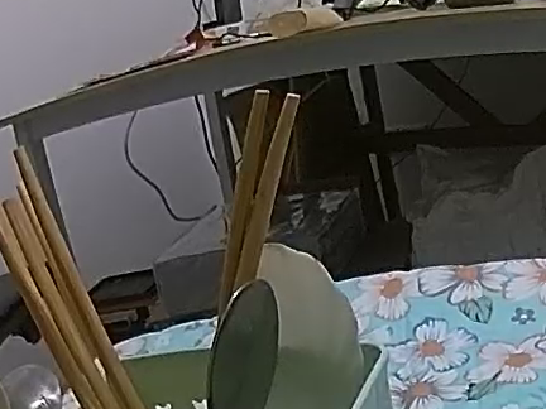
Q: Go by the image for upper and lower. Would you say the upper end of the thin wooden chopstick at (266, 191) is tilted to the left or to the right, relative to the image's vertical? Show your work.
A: Ends: upper (294, 93); lower (243, 290)
Result: right
